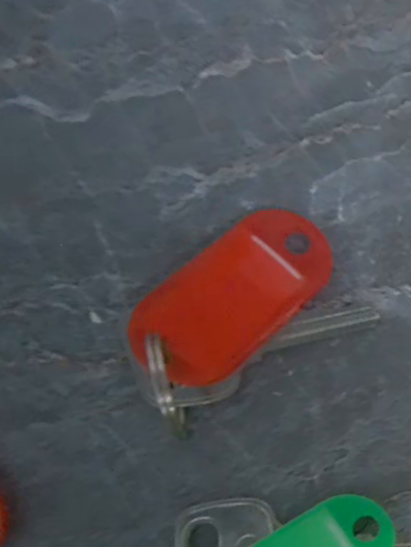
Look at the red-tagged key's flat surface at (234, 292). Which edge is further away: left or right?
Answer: left
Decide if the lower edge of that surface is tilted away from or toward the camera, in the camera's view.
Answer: toward
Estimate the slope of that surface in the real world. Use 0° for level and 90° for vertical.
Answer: 3 deg
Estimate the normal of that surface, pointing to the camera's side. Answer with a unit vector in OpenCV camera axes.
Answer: x=-0.17, y=-0.29, z=-0.94
